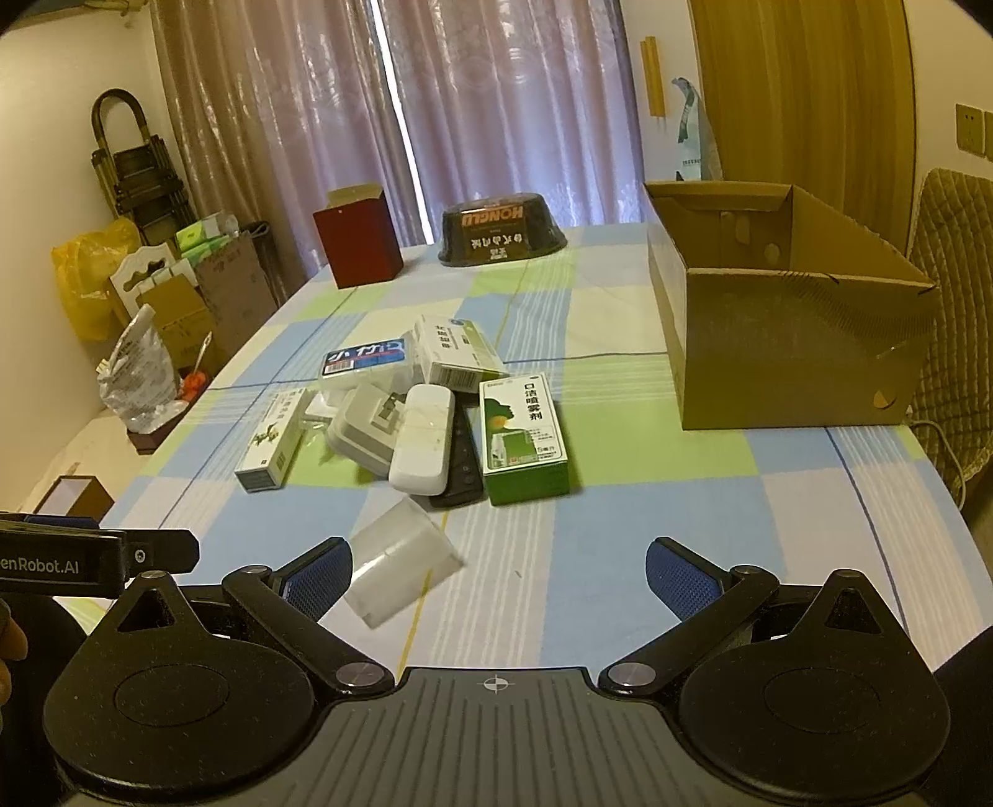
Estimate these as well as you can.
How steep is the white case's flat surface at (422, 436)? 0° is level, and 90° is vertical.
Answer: 17 degrees
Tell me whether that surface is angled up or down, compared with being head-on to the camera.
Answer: up
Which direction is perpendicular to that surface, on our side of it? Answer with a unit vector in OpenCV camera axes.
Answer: (0.12, -0.78, -0.61)
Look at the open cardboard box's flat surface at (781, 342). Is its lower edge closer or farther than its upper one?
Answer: farther
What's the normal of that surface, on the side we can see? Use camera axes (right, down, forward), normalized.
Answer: (-0.20, 0.60, -0.77)
